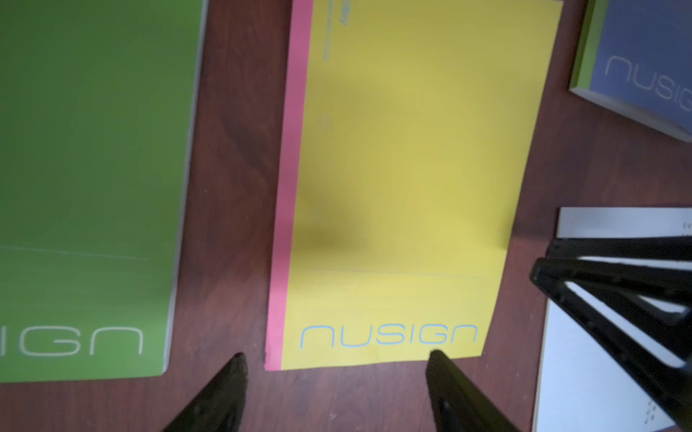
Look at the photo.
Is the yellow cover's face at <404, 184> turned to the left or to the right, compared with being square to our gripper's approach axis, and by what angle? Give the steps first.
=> Normal (right, down, forward): (0.25, 0.12, -0.96)
Fingers: (-0.02, -0.44, 0.90)
Result: Right by 14°.
